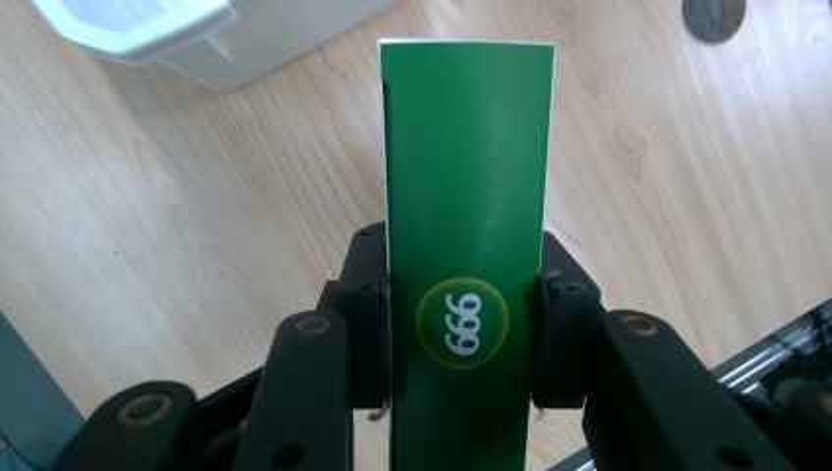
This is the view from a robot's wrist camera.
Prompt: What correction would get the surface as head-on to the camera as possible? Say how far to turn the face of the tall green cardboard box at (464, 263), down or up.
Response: turn it up by 15 degrees

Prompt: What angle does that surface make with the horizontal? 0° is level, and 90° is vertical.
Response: 9 degrees

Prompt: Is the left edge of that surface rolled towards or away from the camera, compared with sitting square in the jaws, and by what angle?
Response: away by 1 degree

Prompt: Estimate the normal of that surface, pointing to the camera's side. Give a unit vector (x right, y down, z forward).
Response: [-0.01, 0.20, -0.98]

